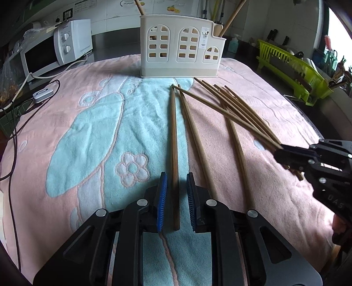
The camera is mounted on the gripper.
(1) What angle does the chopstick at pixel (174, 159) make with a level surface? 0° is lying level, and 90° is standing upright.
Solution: 1°
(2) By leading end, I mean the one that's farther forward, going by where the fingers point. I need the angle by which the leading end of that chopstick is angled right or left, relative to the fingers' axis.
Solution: Left by 2°
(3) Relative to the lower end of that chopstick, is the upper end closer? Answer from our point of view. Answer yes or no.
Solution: No
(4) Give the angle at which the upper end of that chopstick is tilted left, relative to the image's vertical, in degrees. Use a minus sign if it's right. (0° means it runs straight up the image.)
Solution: 2
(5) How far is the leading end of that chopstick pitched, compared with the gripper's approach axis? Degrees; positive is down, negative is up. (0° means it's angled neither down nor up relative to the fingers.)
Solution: -37
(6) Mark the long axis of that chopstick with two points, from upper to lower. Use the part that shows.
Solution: (172, 88) and (176, 230)
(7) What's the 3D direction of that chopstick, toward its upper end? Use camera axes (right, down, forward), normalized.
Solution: x=-0.03, y=-0.79, z=0.61
